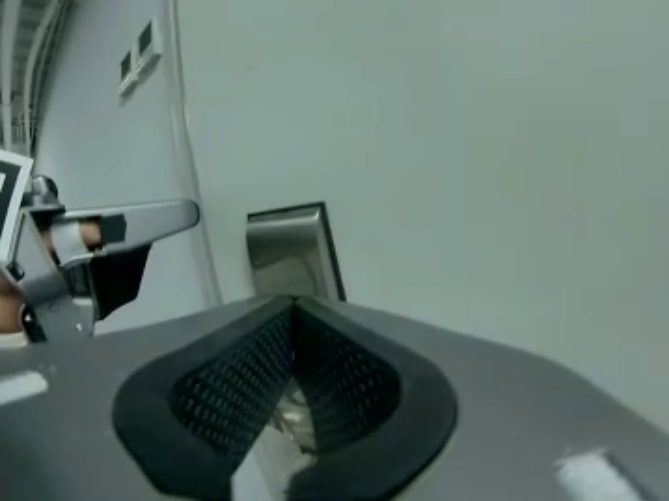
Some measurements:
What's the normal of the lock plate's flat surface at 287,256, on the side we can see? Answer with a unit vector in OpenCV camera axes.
[-0.47, 0.23, -0.86]
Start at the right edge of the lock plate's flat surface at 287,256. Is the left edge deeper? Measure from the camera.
Yes.
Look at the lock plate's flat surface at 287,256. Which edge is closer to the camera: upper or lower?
Upper.
